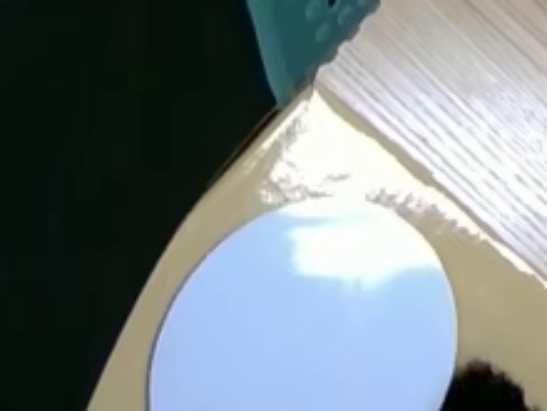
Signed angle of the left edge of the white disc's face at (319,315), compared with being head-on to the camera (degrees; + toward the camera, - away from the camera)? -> 19
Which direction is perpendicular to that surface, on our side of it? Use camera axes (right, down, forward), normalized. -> (0.28, -0.12, -0.95)
